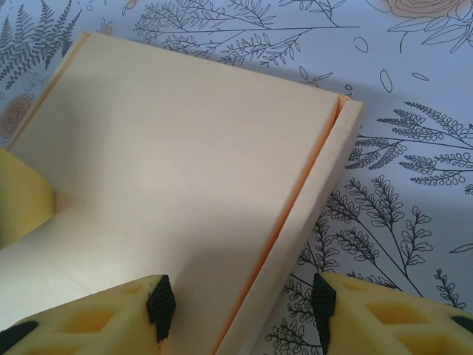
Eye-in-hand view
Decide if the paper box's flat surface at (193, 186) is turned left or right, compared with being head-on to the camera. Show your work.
Normal (right, down, forward): [-0.27, -0.28, -0.92]
Result: left
